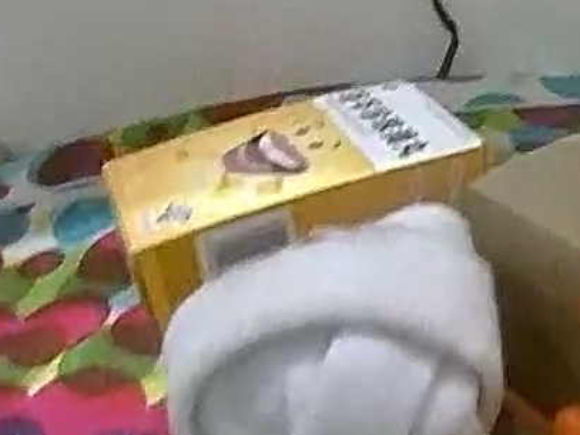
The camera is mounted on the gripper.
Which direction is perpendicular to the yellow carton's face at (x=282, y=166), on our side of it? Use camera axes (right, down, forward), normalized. x=-0.15, y=-0.84, z=-0.52
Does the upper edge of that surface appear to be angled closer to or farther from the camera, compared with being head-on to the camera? Farther from the camera.
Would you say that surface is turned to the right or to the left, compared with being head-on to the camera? To the left.
